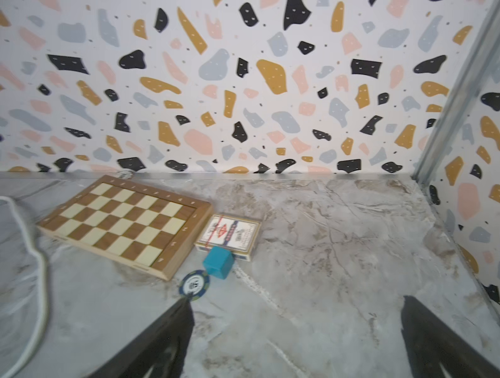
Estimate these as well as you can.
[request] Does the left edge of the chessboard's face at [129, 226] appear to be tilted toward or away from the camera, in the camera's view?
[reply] Away.
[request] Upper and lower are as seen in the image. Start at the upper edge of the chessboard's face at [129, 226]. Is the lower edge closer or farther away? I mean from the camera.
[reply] Closer.
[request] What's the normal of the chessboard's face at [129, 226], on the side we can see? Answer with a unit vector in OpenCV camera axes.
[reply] [-0.16, -0.71, -0.69]
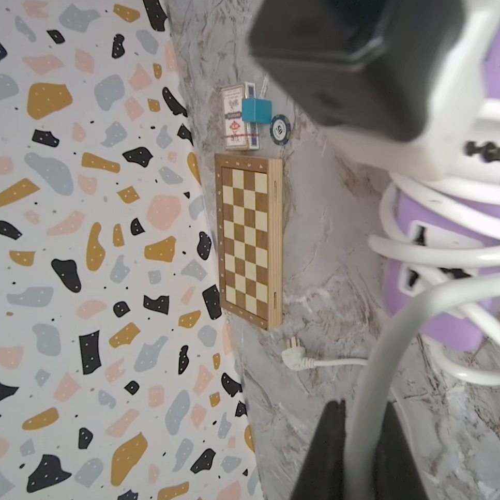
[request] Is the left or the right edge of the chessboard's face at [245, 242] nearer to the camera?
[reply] Right.
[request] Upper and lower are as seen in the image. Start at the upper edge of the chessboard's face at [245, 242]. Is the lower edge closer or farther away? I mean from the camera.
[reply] Farther away.
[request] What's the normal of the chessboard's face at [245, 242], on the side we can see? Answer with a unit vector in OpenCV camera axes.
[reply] [-0.77, 0.20, -0.61]
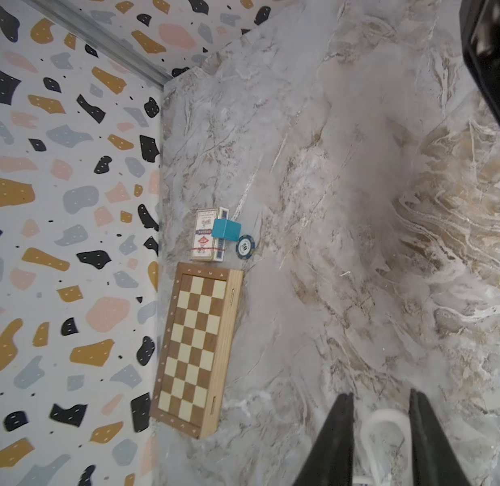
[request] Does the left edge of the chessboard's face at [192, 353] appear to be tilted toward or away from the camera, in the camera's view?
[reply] Away.
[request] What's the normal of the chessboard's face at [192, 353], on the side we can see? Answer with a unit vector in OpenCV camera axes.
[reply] [-0.70, -0.18, -0.70]
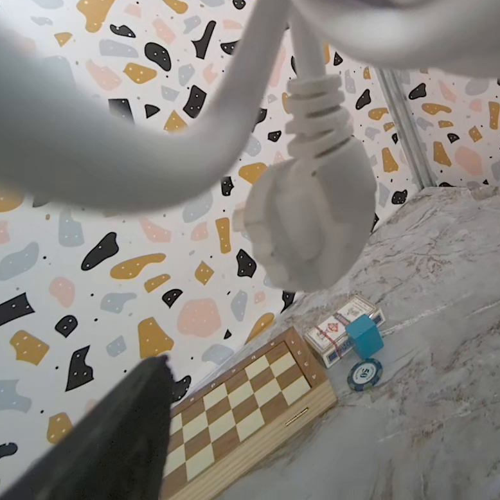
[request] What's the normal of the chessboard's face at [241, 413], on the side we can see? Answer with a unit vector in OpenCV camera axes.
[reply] [-0.41, -0.84, -0.35]
